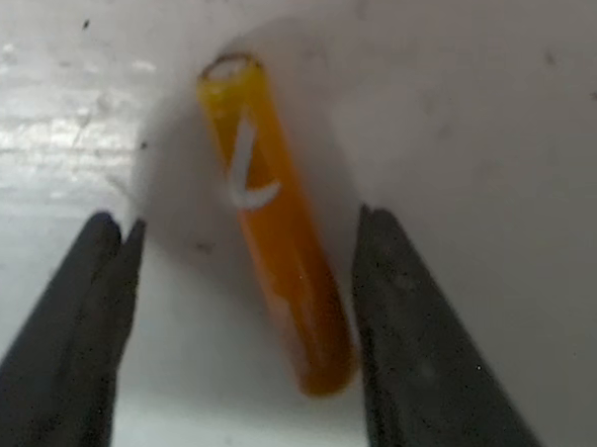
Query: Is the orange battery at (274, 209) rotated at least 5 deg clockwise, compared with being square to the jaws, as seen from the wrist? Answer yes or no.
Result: no
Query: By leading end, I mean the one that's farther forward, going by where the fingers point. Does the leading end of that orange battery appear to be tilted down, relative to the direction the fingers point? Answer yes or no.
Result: no
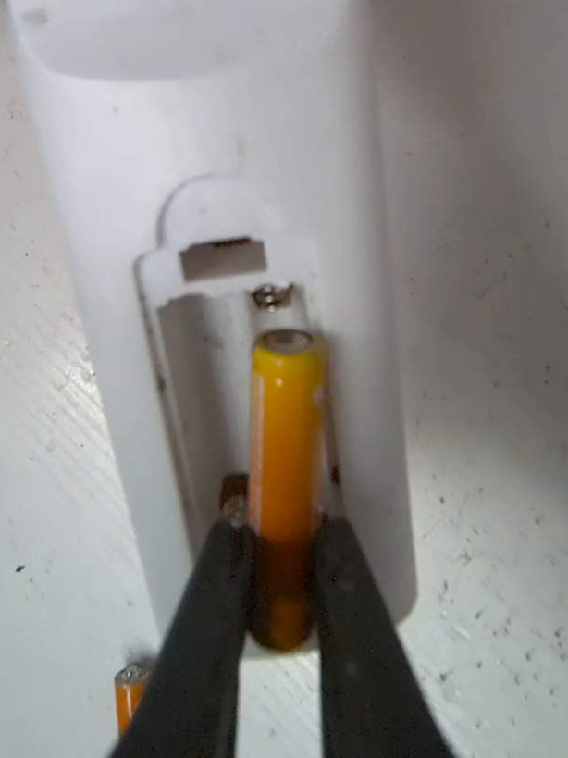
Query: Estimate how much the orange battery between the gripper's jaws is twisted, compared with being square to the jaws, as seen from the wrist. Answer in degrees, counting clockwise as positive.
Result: 3
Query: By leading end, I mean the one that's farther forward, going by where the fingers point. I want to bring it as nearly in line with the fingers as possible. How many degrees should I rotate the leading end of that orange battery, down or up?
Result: turn it down by 70 deg
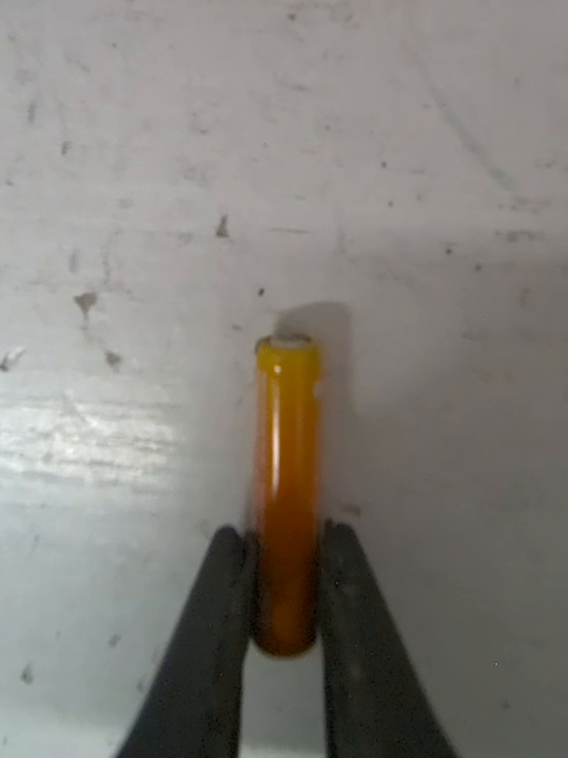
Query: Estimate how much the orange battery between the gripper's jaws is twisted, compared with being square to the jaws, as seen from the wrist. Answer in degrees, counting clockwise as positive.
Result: 0
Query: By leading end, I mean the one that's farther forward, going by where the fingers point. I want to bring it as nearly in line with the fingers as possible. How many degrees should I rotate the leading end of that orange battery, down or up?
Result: turn it down by 62 deg
